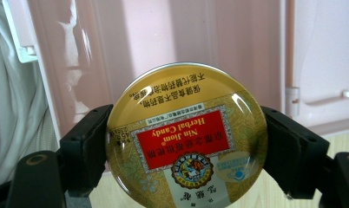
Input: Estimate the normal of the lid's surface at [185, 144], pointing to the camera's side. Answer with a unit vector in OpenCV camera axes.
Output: x=0.04, y=0.21, z=-0.98
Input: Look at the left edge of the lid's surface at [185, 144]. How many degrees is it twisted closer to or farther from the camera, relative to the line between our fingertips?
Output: 1° farther from the camera
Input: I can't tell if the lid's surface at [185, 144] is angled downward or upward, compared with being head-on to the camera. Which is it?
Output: downward
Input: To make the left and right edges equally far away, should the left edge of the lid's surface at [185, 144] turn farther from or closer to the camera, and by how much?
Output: turn it 6° farther from the camera
